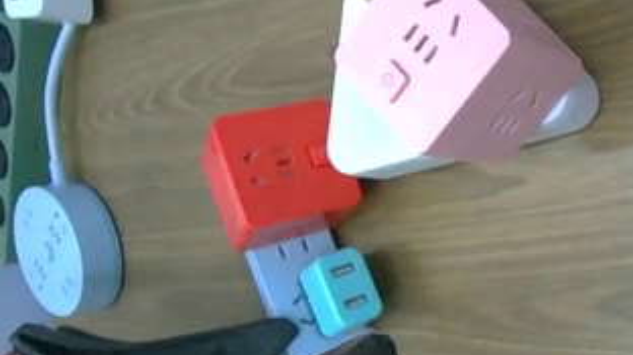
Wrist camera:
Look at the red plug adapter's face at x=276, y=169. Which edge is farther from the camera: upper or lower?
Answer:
Upper
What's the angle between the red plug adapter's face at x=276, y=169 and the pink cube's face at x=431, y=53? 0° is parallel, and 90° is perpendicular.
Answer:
58 degrees
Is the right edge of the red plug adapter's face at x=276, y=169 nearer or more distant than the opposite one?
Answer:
More distant
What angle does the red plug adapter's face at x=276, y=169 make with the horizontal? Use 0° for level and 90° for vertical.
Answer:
69 degrees
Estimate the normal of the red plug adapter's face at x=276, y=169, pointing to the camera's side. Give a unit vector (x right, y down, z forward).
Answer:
x=0.23, y=-0.22, z=-0.95
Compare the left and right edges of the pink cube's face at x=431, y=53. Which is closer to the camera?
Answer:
Right
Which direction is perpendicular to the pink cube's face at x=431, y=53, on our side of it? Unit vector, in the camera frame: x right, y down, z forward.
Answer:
x=-0.70, y=-0.06, z=-0.71
